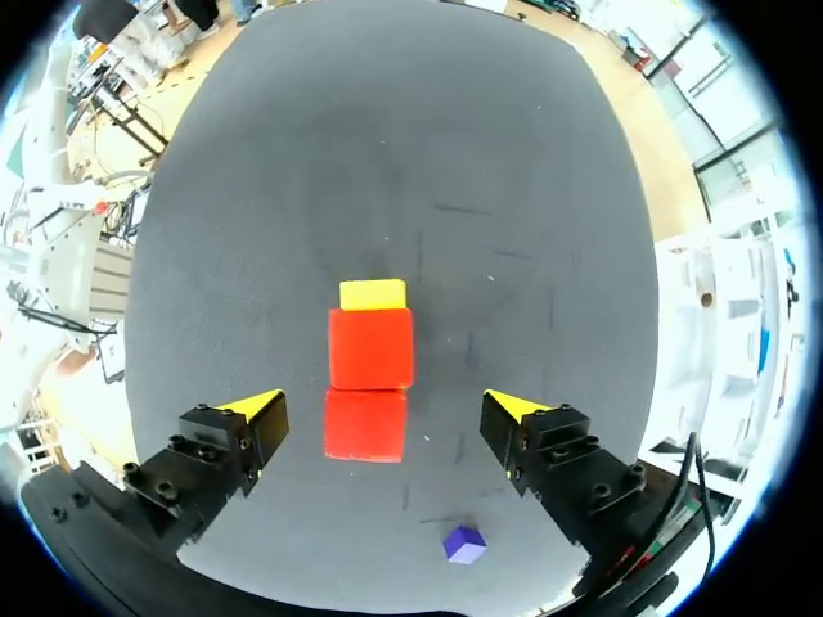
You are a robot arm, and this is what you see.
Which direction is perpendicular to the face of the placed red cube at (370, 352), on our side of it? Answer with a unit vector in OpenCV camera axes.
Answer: [0.11, -0.05, -0.99]
